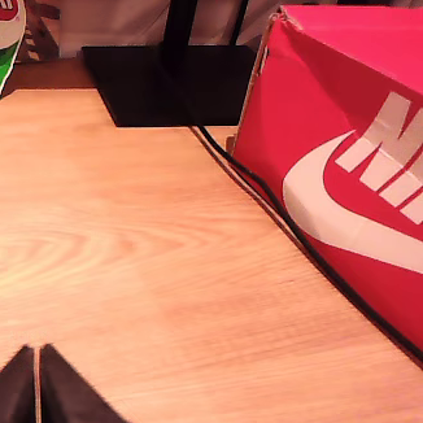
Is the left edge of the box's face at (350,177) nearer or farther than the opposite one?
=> Farther.
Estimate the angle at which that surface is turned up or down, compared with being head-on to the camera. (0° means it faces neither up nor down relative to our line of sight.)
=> Up by 4°.
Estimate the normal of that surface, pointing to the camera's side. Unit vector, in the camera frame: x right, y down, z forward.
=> x=-0.82, y=-0.02, z=-0.57
